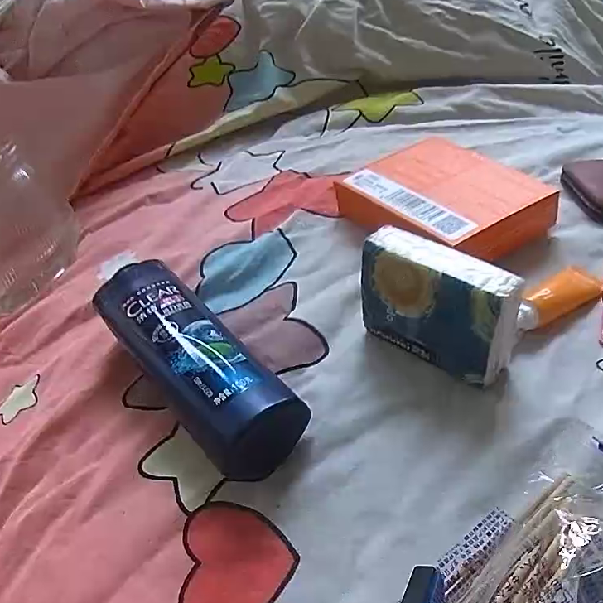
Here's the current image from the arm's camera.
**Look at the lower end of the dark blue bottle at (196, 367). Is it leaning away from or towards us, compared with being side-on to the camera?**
towards

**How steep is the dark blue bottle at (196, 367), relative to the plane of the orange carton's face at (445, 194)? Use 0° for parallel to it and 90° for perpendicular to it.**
6 deg

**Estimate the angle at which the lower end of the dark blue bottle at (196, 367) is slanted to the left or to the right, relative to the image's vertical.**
39 deg right

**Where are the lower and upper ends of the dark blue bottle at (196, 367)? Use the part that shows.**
(280, 463) and (120, 268)

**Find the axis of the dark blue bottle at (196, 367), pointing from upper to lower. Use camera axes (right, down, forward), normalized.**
(0.59, 0.49, -0.64)

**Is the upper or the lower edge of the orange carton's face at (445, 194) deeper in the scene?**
upper

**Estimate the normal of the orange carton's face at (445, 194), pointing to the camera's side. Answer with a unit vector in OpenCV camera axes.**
(-0.26, -0.72, -0.64)

